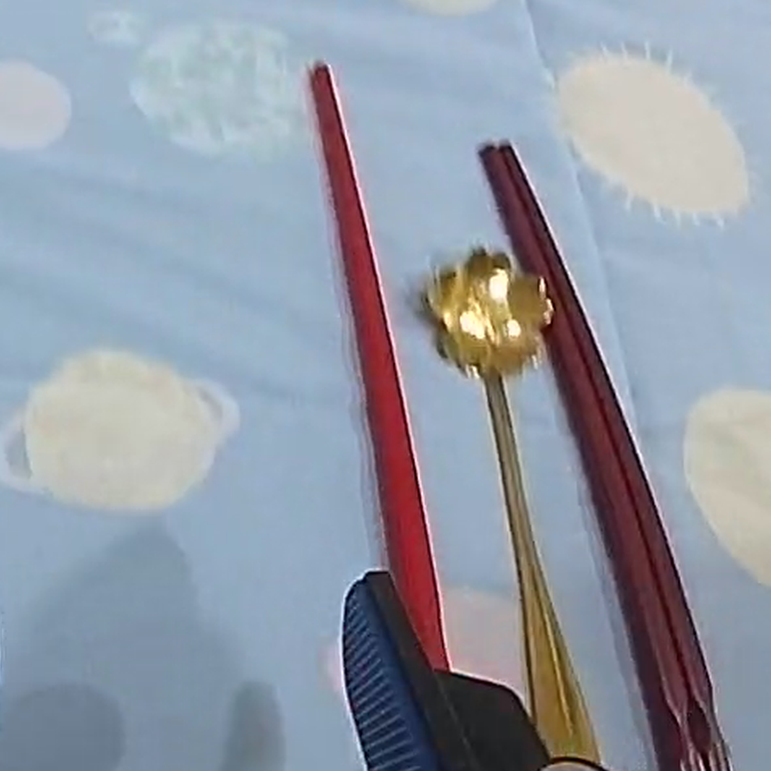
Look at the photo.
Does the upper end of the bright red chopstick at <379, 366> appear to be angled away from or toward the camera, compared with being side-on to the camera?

away

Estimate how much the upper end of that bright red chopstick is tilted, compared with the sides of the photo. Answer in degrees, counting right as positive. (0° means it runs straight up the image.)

-11

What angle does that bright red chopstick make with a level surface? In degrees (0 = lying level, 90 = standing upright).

1 degree

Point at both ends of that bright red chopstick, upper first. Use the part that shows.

<316, 64> and <428, 669>

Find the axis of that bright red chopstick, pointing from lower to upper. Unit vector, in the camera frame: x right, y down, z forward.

x=-0.16, y=-0.85, z=0.51

